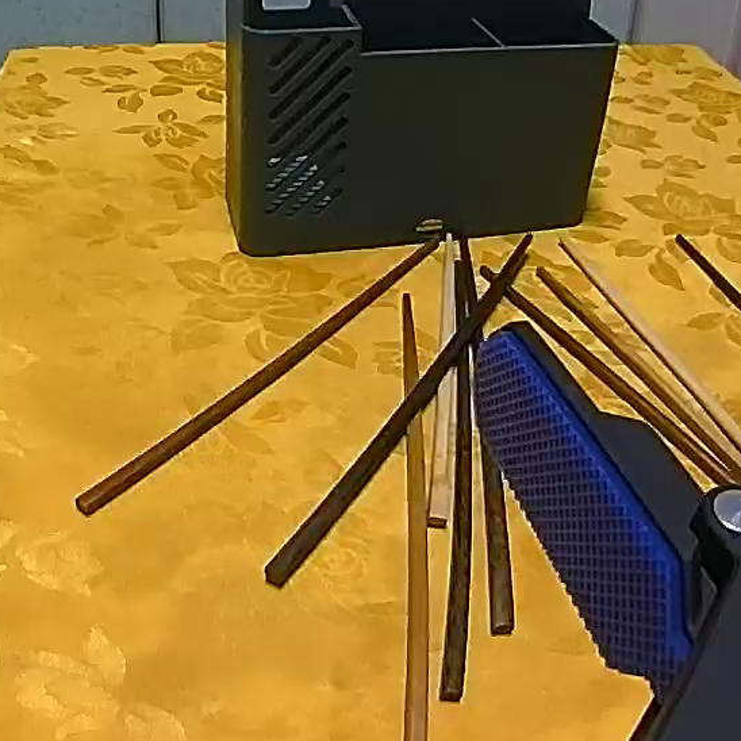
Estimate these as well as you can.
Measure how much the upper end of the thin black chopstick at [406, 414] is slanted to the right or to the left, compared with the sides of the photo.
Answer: 38° right
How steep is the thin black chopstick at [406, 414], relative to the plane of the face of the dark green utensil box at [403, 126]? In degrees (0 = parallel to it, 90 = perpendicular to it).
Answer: 47°
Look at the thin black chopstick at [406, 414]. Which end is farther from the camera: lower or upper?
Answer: upper
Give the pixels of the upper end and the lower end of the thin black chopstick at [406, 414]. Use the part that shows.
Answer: [532, 236] and [266, 580]
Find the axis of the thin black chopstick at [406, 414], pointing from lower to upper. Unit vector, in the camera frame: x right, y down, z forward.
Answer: x=0.48, y=-0.57, z=0.67
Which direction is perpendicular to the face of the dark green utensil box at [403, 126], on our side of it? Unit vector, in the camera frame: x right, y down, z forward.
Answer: x=0.24, y=0.69, z=-0.68
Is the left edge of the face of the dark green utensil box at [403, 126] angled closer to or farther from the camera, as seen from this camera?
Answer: closer
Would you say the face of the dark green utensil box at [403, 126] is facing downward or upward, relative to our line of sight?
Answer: down
